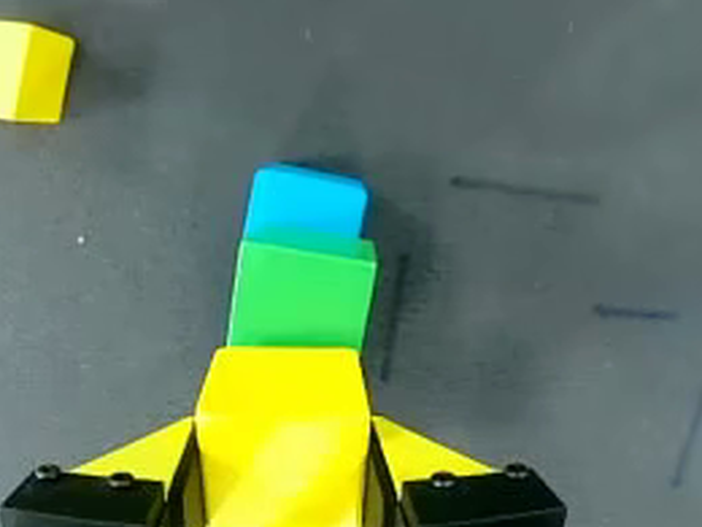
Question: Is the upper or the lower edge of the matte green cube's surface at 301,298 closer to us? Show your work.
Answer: Normal (right, down, forward): x=-0.03, y=0.22, z=-0.98
Result: the upper edge

